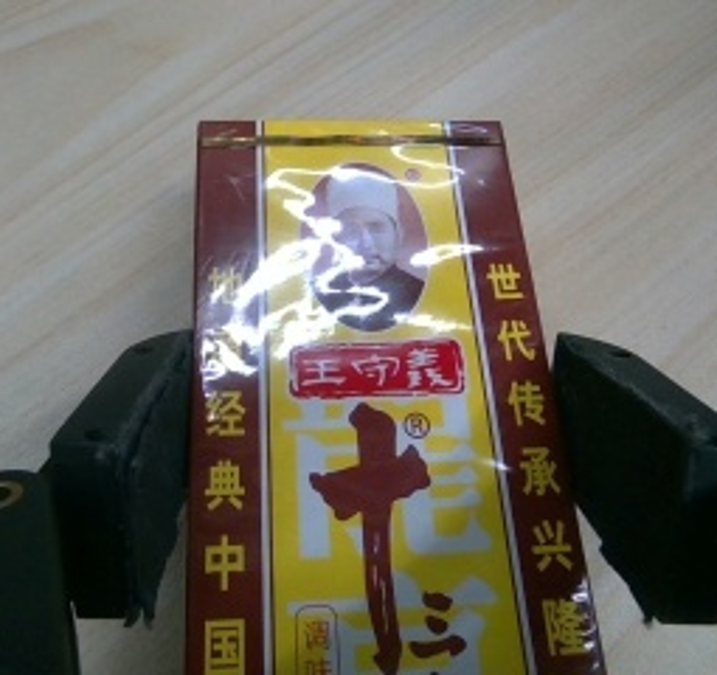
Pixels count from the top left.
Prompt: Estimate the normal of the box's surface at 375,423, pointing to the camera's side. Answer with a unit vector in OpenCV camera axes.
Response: x=0.10, y=-0.37, z=-0.92

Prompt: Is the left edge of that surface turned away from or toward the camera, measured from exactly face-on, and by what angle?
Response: Toward the camera by 8°

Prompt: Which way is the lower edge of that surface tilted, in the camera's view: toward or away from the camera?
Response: Toward the camera

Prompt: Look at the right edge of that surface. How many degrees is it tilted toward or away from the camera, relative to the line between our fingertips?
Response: Away from the camera by 3°

